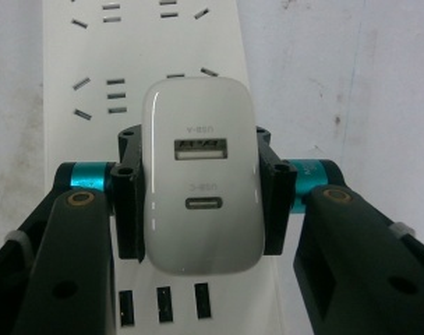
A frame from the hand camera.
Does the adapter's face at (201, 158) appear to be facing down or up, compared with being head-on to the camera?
up

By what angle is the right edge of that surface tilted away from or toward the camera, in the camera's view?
away by 6 deg

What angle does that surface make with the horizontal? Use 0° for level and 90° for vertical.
2 deg

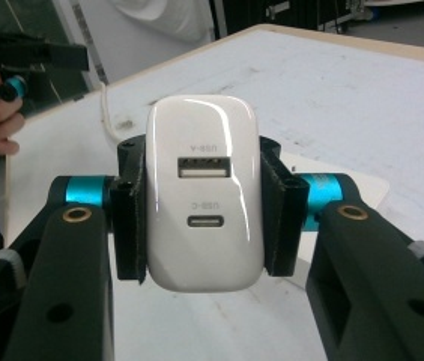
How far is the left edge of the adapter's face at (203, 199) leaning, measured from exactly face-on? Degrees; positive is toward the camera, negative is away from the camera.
4

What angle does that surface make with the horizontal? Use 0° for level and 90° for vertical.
49 deg

